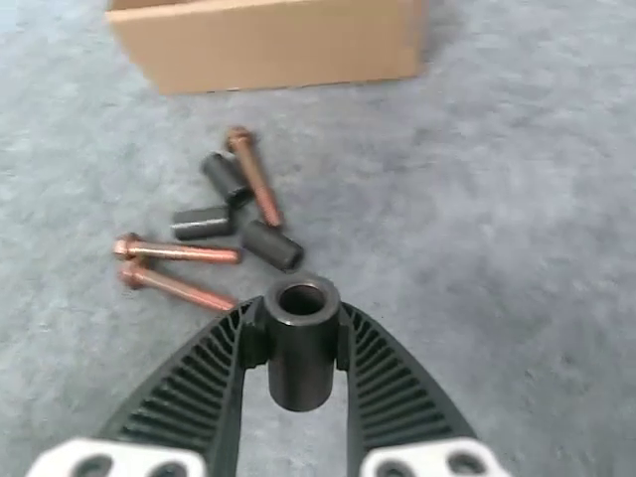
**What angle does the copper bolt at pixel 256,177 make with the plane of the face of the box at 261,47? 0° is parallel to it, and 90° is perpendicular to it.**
62 deg

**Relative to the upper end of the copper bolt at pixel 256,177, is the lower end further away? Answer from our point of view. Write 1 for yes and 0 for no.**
0

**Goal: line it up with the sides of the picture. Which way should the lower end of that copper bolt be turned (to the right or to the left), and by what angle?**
Turn it left by 24 deg

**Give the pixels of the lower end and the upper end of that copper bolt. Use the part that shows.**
277,226 and 233,126

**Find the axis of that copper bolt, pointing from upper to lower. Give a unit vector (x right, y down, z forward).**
[0.40, 0.84, -0.37]

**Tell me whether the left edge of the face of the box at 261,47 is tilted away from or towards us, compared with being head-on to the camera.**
Away

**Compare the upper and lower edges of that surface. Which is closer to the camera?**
Upper

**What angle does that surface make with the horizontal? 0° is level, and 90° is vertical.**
90 deg

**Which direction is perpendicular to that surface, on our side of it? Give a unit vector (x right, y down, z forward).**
[-0.09, 0.92, -0.37]

